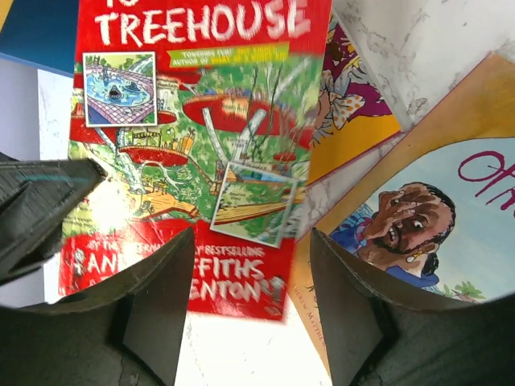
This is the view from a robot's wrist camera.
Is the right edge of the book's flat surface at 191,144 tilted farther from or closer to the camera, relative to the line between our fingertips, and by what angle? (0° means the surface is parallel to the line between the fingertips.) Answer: Closer by 5 degrees.
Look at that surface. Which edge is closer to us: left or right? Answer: Right.
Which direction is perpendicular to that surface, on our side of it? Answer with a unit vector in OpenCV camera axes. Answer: [-0.08, 0.08, -0.99]
